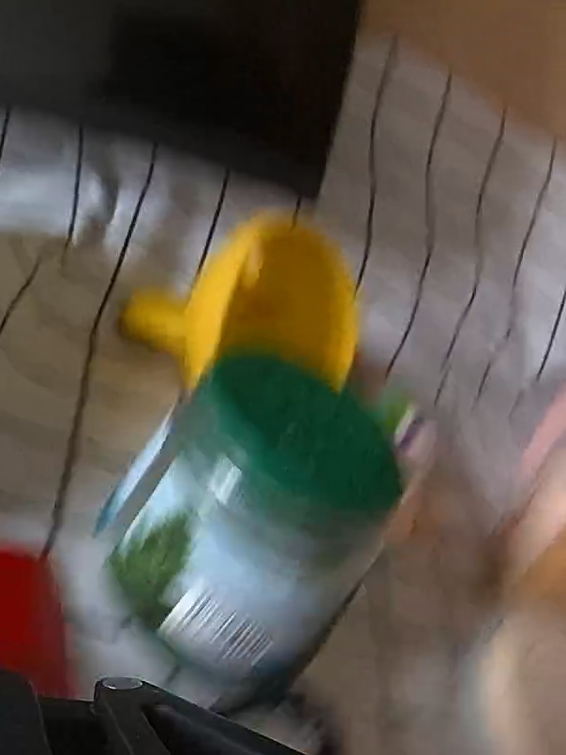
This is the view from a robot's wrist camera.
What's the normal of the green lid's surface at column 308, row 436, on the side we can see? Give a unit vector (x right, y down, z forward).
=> x=0.44, y=-0.74, z=-0.51
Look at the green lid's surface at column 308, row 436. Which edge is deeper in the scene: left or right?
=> the right edge
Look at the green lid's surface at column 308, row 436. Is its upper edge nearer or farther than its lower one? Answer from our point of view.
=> farther
